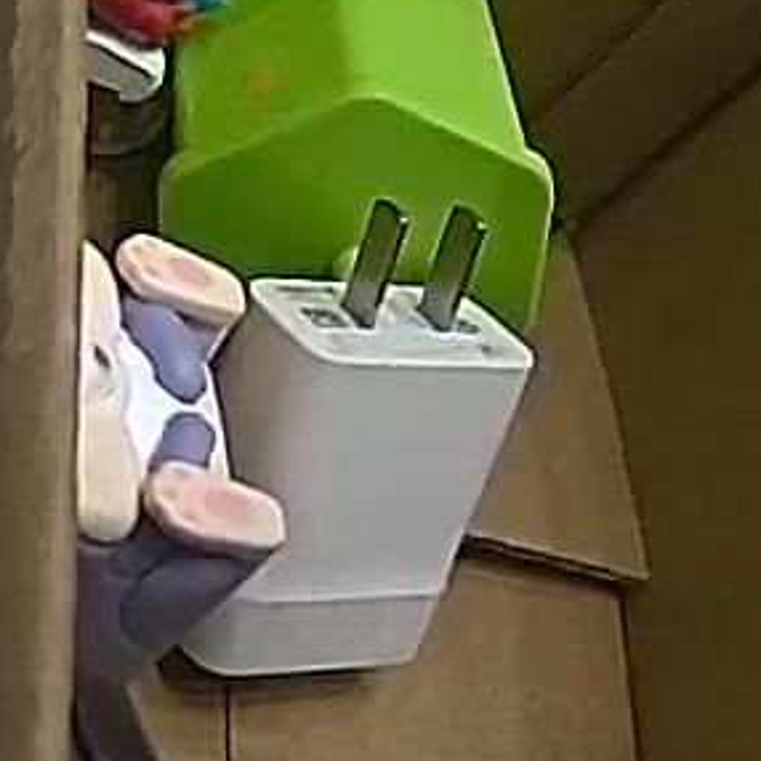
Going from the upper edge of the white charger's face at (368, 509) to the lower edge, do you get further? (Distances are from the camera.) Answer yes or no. Yes.
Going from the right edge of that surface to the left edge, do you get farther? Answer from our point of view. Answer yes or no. No.
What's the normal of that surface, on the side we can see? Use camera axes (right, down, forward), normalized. (0.54, 0.43, -0.73)
